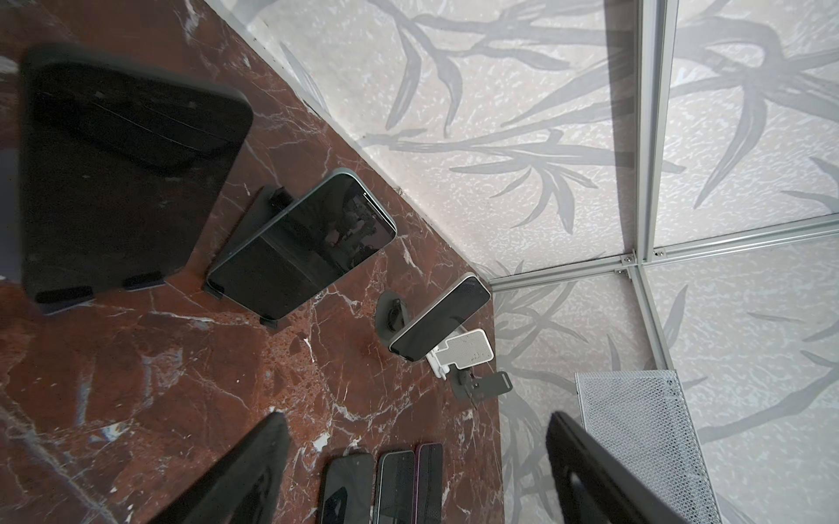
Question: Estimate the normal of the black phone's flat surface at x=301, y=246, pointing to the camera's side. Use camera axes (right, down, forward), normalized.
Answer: x=0.22, y=0.63, z=-0.74

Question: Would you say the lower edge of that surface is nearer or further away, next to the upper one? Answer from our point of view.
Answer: Further away.

